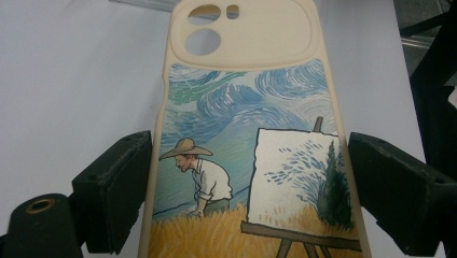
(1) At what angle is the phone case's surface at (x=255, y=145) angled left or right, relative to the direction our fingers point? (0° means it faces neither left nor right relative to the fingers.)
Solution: right by 1 degree
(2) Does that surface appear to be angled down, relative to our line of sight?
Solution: no
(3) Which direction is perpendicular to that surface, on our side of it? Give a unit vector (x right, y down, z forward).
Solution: [0.01, -0.42, -0.91]
